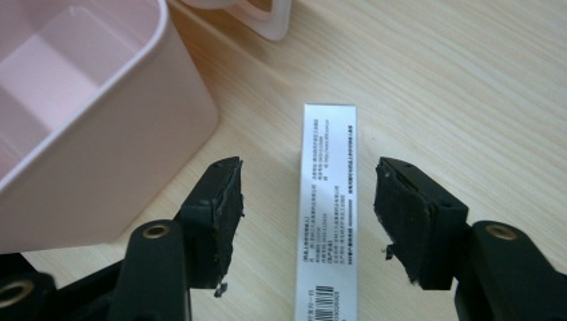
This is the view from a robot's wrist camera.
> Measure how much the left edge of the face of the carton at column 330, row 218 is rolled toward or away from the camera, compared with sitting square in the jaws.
4° away from the camera
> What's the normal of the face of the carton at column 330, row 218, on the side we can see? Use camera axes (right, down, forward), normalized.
x=-0.06, y=-0.25, z=-0.97
